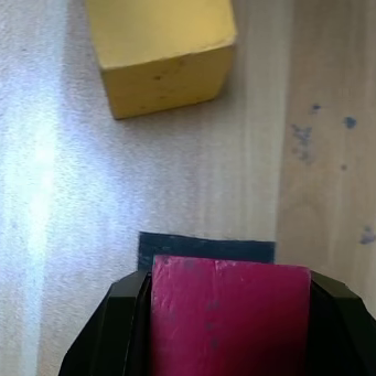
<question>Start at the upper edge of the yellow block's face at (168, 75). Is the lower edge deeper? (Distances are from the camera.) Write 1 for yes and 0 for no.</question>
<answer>1</answer>
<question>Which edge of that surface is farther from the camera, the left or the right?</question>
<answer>The right edge</answer>
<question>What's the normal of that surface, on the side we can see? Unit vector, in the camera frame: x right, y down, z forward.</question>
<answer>[0.24, 0.95, -0.19]</answer>
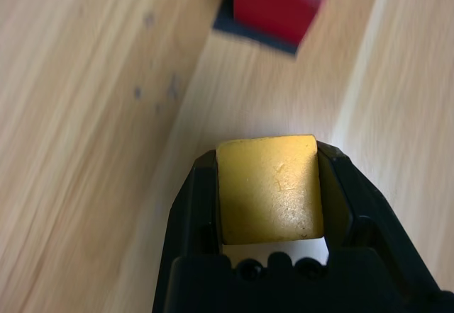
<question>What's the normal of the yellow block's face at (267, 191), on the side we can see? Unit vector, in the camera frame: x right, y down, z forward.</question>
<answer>[-0.08, -0.11, -0.99]</answer>
